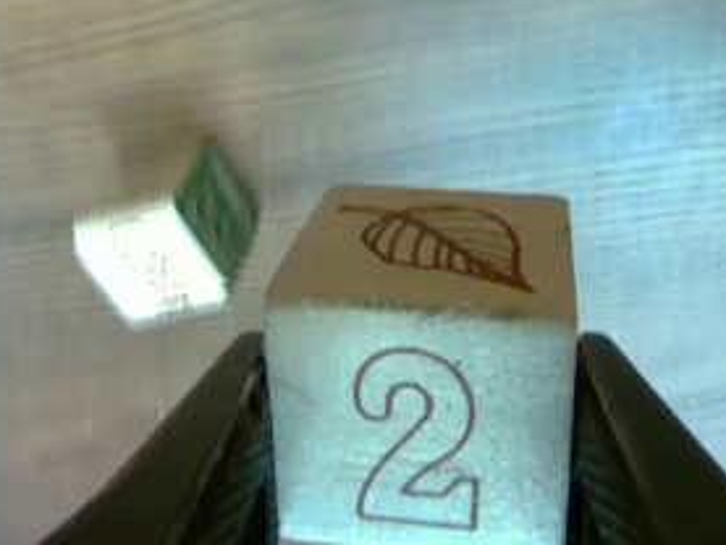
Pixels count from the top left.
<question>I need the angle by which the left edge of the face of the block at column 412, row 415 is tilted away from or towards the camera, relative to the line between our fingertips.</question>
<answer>Away by 9°.</answer>
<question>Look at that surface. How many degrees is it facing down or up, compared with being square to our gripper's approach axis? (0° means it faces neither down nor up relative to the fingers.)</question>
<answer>Up by 9°.</answer>
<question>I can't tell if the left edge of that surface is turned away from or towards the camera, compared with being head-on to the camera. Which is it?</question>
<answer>Away.</answer>
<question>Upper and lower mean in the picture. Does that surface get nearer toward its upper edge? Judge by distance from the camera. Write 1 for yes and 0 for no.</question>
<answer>1</answer>
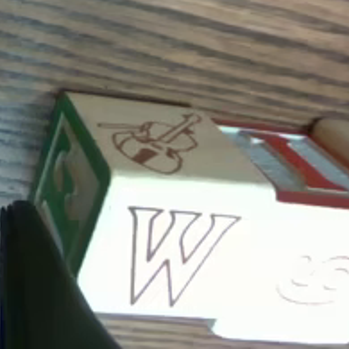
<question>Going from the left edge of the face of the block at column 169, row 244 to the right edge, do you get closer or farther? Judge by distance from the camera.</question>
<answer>Farther.</answer>
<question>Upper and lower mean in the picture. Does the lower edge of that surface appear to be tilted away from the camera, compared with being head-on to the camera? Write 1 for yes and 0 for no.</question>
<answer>1</answer>
